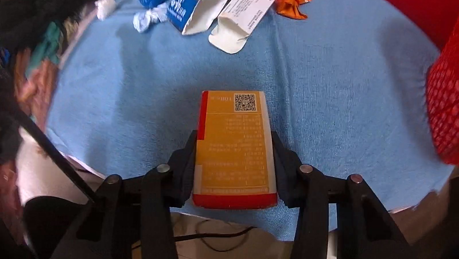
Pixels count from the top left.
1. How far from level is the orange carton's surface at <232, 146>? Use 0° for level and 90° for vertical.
14 deg.
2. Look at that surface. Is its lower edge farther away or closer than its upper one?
Closer.
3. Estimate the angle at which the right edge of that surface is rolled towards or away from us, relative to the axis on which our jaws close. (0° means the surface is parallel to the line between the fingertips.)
Towards by 1 deg.
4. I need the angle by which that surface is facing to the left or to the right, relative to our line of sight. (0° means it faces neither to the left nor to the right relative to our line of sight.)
0 deg.
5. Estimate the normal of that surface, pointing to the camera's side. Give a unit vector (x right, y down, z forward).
[-0.02, -0.47, -0.88]
